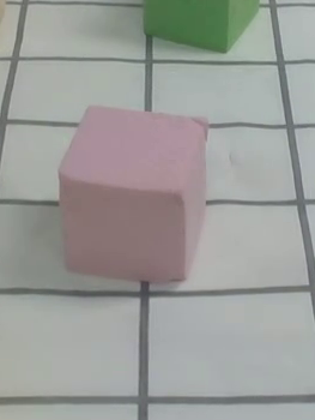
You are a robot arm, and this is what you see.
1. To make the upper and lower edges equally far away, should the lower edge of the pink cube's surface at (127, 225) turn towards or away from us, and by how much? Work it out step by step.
Normal (right, down, forward): [-0.17, 0.61, -0.78]
Result: turn it 39° towards us
